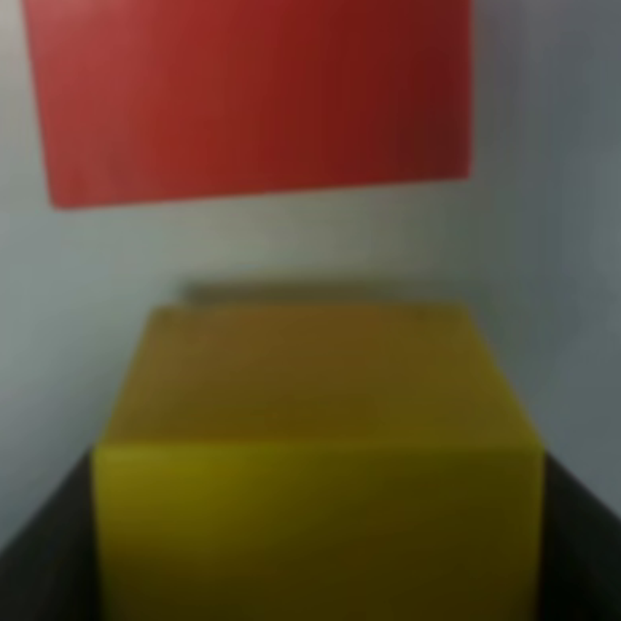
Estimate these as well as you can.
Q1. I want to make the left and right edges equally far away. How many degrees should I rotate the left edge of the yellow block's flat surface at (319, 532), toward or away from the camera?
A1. turn it away from the camera by 2 degrees

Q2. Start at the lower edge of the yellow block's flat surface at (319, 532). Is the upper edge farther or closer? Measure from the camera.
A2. closer

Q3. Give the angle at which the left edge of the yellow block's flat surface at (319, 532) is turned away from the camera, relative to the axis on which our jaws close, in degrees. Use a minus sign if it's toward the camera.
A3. 3

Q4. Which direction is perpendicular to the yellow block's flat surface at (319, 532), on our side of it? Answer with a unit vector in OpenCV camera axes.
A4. x=0.02, y=0.24, z=-0.97

